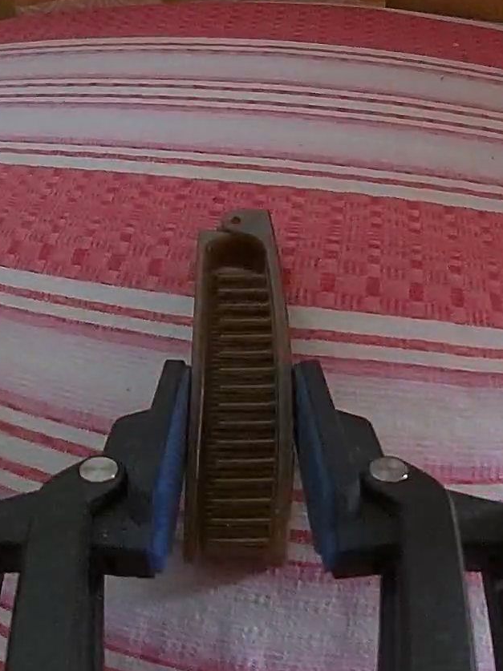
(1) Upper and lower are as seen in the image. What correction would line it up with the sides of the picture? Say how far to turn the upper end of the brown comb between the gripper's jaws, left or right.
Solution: turn it 1 deg right
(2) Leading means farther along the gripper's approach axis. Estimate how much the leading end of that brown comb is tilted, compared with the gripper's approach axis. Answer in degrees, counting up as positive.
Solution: 37
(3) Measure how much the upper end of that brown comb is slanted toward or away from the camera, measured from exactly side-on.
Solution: 25 deg away from the camera
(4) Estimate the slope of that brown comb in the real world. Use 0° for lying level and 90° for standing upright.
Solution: 2 deg
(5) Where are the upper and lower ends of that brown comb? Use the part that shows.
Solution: x=236, y=209 and x=245, y=568
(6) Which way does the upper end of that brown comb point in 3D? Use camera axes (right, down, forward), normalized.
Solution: x=-0.03, y=-0.88, z=0.47
